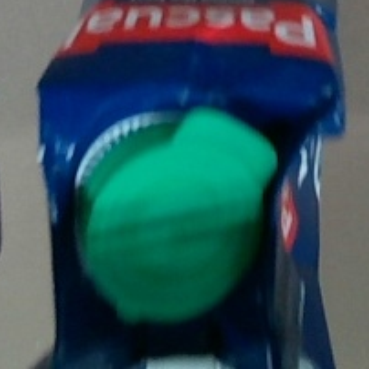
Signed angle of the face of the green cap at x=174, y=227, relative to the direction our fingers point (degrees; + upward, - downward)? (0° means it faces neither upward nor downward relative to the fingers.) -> -2
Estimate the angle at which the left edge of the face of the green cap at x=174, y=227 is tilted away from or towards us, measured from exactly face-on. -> 1 degree away
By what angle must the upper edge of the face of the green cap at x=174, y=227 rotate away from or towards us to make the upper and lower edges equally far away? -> Turn it 29 degrees away from us
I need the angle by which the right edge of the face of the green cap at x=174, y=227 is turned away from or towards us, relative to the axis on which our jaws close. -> 5 degrees away
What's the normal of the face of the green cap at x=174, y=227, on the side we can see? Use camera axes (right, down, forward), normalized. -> (0.00, 0.44, -0.90)
